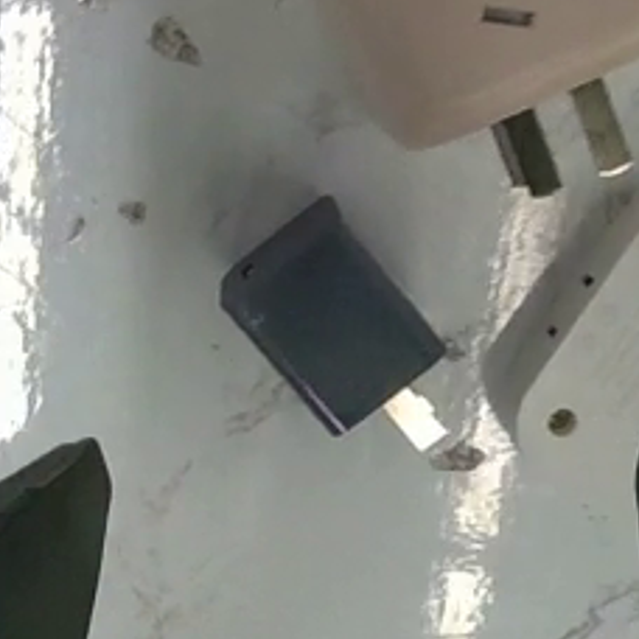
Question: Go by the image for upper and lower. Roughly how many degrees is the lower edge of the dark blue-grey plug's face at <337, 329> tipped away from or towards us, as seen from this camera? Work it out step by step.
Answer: Normal (right, down, forward): (0.17, 0.13, -0.98)
Result: Away from us by 8 degrees.

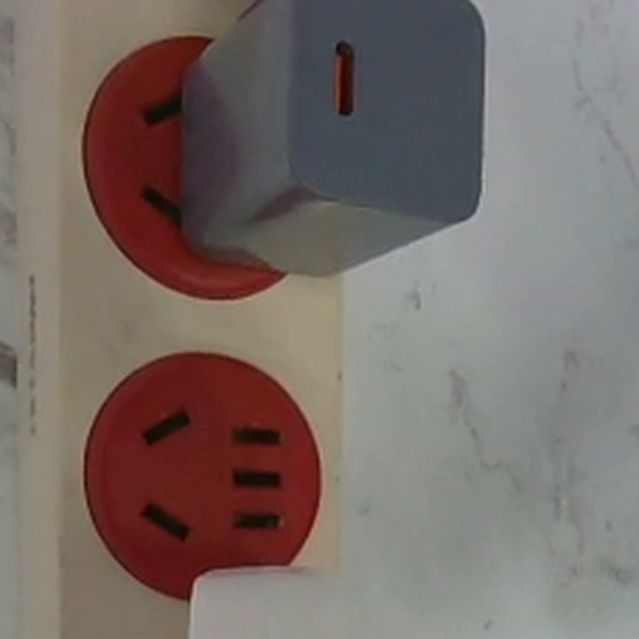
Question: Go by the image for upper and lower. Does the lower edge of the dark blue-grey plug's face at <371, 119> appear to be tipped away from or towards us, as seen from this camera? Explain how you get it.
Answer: Normal (right, down, forward): (0.45, -0.15, -0.88)
Result: Towards us.

